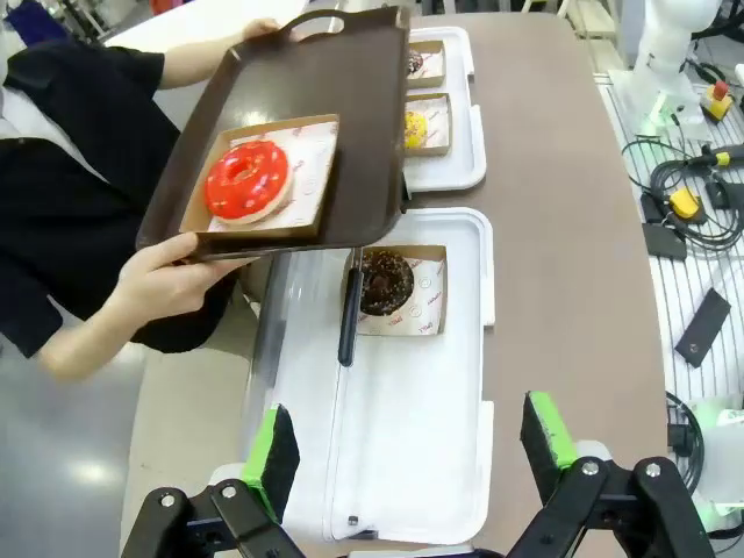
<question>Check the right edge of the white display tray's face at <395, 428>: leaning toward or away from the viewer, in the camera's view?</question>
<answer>toward the viewer</answer>
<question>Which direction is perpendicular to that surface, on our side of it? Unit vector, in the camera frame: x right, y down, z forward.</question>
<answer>x=-0.21, y=-0.43, z=-0.88</answer>
